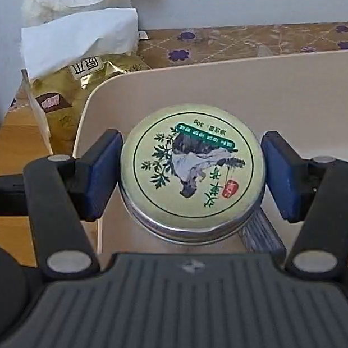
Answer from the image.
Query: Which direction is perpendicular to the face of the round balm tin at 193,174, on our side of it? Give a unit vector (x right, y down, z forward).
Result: [-0.07, -0.41, -0.91]
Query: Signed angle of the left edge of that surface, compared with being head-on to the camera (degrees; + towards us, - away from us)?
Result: -2
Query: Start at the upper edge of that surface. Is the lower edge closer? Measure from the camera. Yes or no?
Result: yes
